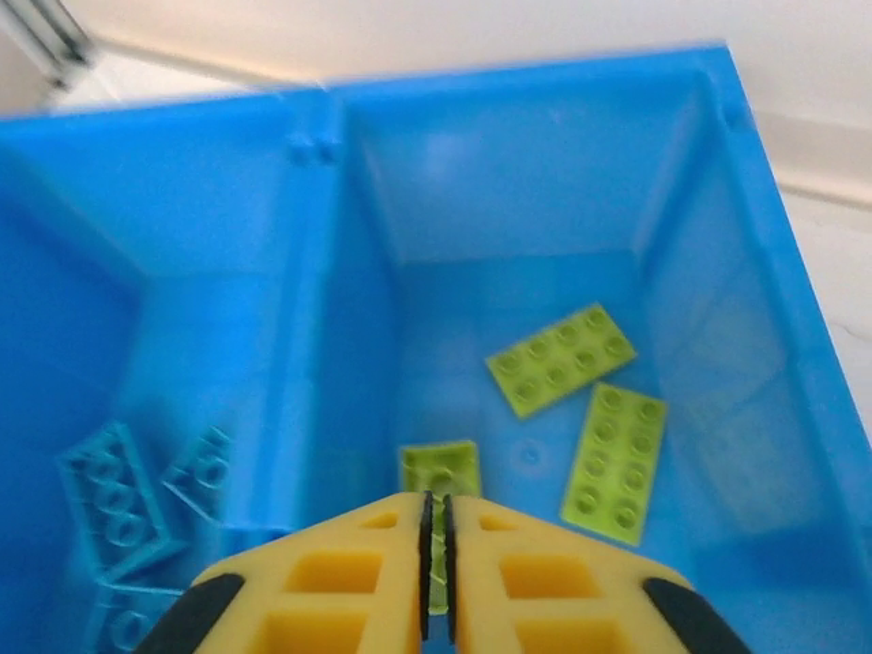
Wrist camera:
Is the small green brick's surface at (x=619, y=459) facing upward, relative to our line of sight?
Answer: yep
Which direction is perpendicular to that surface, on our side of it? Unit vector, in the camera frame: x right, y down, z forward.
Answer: [-0.14, -0.43, -0.89]
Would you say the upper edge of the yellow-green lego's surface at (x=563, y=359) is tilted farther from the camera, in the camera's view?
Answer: yep
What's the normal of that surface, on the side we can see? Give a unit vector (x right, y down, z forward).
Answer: [-0.13, -0.40, -0.91]
